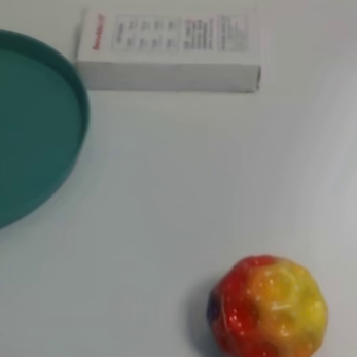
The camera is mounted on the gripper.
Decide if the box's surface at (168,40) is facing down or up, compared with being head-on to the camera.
Up.
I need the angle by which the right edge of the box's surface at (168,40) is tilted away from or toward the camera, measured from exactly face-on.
Away by 2°.
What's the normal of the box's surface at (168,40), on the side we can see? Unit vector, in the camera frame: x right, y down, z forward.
x=0.04, y=-0.66, z=-0.75
